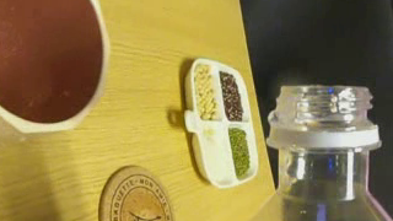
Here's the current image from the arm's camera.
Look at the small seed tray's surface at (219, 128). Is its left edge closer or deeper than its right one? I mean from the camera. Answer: Closer
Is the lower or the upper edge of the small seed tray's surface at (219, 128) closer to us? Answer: Lower
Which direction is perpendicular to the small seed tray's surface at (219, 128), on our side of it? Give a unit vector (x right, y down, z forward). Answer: (0.80, -0.28, -0.53)
